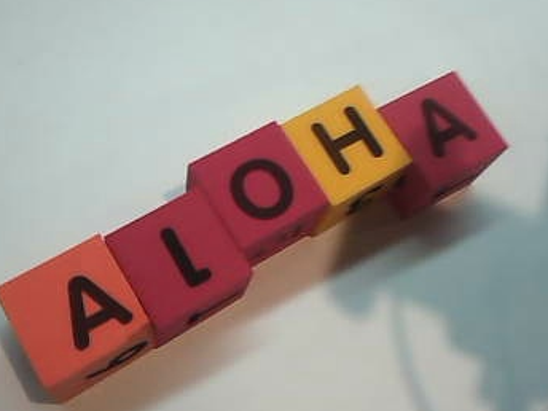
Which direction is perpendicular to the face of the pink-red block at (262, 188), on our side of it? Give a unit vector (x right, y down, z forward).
[0.11, -0.30, -0.95]
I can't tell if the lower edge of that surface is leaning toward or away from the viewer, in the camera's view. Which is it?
Toward the viewer.
